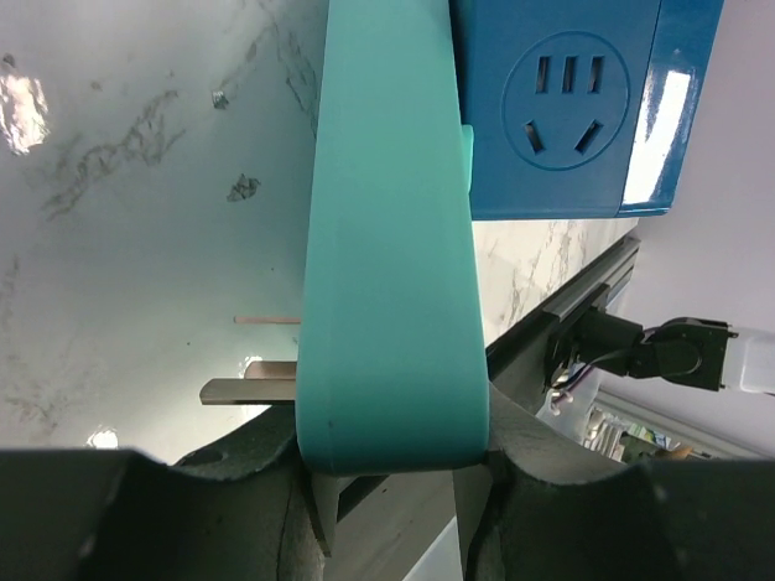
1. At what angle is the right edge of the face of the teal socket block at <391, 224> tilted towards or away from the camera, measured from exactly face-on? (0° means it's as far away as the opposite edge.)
Away from the camera by 3 degrees
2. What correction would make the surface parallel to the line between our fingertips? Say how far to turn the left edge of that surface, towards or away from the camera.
Turn it away from the camera by 4 degrees
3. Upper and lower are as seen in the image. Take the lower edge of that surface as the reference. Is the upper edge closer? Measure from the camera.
No
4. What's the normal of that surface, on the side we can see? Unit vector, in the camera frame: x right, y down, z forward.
(0.03, -0.44, -0.90)
